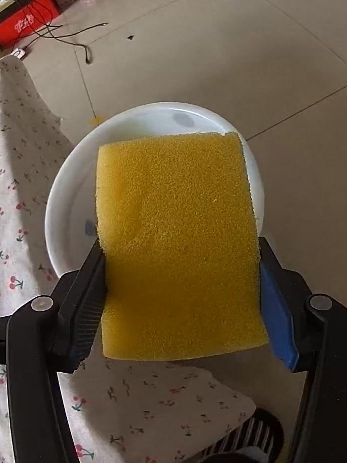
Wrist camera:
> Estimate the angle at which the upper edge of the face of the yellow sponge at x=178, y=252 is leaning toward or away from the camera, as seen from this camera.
4 degrees away from the camera
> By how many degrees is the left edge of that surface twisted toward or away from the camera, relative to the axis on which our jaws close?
3 degrees away from the camera
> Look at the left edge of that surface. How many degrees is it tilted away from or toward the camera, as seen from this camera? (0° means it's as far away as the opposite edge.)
3 degrees away from the camera
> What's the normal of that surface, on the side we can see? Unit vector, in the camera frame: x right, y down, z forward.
x=-0.07, y=-0.15, z=-0.99
